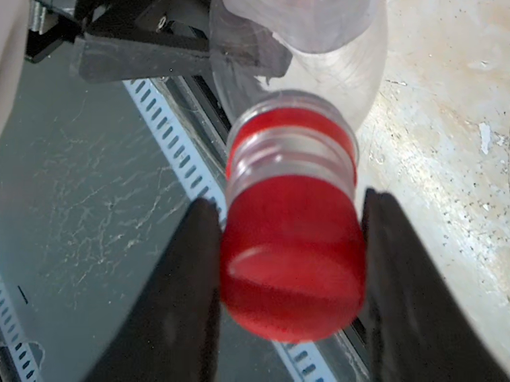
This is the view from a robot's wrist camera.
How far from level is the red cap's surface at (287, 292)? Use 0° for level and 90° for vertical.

35°.

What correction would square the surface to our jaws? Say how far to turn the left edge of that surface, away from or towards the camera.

Turn it away from the camera by 1°.

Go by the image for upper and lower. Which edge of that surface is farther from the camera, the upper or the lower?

Lower.

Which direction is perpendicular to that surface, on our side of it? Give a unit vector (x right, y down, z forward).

[-0.04, 0.71, -0.71]

